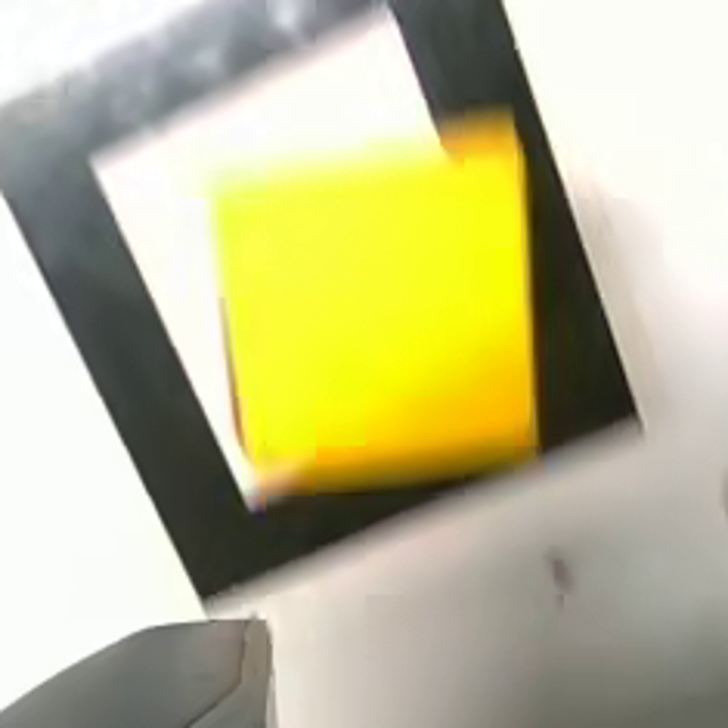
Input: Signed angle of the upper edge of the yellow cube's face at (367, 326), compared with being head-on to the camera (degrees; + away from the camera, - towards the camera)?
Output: -3
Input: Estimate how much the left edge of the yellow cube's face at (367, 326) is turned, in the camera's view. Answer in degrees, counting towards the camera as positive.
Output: 2
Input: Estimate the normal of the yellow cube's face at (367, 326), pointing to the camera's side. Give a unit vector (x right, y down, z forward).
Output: x=0.04, y=0.07, z=-1.00
